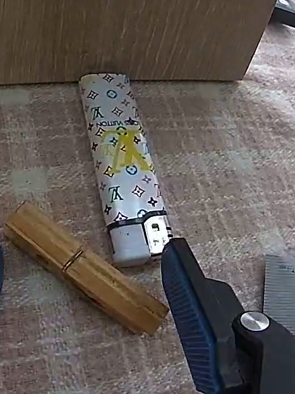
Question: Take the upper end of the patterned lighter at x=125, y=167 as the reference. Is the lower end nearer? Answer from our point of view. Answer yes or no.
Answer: Yes.

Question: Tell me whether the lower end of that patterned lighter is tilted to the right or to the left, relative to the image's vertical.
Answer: Right.

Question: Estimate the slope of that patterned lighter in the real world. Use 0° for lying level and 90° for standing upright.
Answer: 1 deg.

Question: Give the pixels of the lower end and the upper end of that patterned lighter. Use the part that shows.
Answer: x=144, y=263 and x=104, y=71

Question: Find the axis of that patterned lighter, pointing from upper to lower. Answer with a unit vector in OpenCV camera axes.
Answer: [0.20, 0.92, -0.34]

